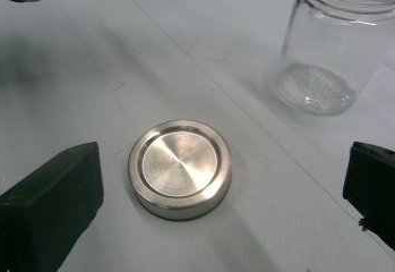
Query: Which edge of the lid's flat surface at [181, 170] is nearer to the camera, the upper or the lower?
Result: lower
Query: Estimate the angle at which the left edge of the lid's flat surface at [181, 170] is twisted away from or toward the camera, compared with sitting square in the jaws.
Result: away by 2 degrees
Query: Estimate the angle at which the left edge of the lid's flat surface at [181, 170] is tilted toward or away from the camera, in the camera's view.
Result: away by 6 degrees
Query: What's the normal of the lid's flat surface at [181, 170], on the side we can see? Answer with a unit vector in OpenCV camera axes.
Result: x=-0.04, y=-0.59, z=-0.81
